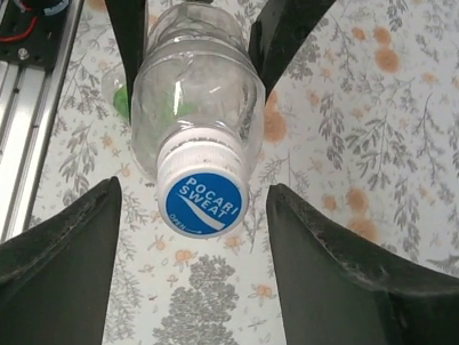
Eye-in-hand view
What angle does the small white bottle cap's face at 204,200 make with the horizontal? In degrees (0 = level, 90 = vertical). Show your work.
Normal (right, down, forward): x=0.12, y=0.55, z=-0.83
Up: x=0.27, y=-0.28, z=-0.92
Result: 50 degrees
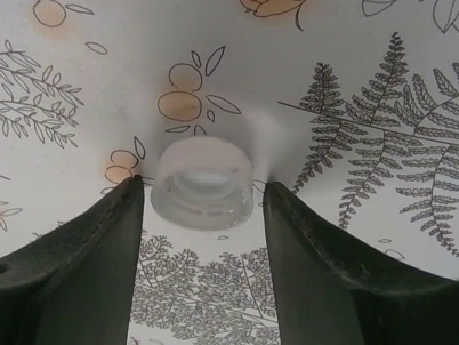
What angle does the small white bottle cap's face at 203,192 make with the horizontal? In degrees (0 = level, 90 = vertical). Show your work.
Normal (right, down, forward): x=-0.05, y=0.47, z=-0.88
Up: x=-0.05, y=0.70, z=-0.72
Result: 16 degrees
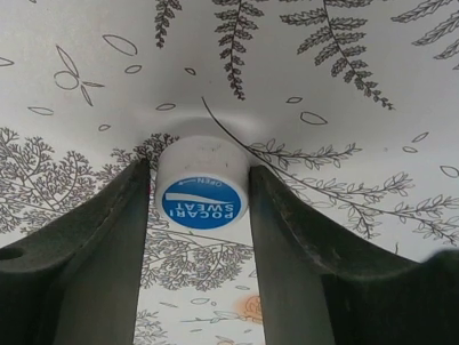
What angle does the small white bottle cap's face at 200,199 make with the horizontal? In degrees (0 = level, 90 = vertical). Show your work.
Normal (right, down, forward): x=0.00, y=0.67, z=-0.74
Up: x=0.00, y=0.72, z=-0.70
Result: 4 degrees
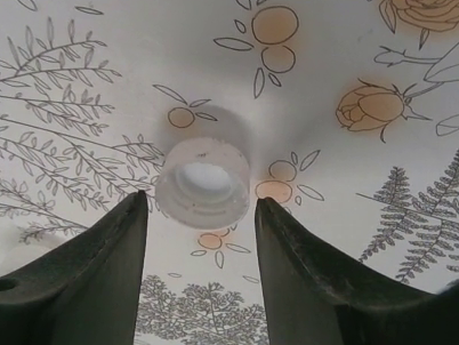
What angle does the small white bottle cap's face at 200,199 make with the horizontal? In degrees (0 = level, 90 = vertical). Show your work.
Normal (right, down, forward): x=0.07, y=0.07, z=-1.00
Up: x=-0.09, y=0.64, z=-0.76
Result: 37 degrees
